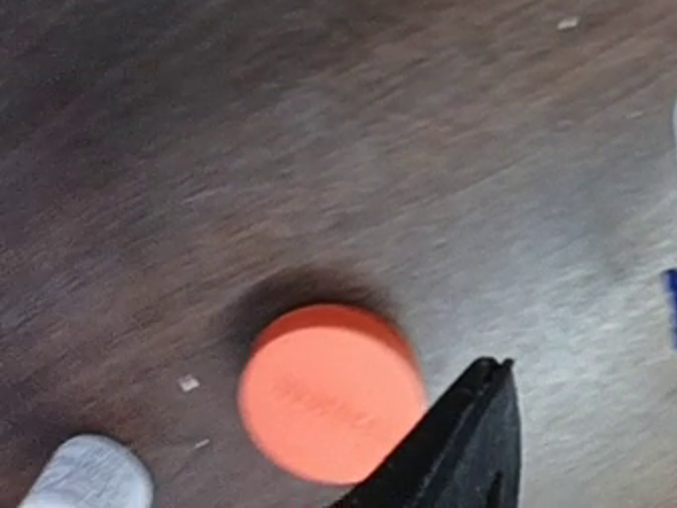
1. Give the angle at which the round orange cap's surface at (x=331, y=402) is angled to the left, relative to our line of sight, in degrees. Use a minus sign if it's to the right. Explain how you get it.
Normal (right, down, forward): x=-0.09, y=0.28, z=-0.96
Result: 6
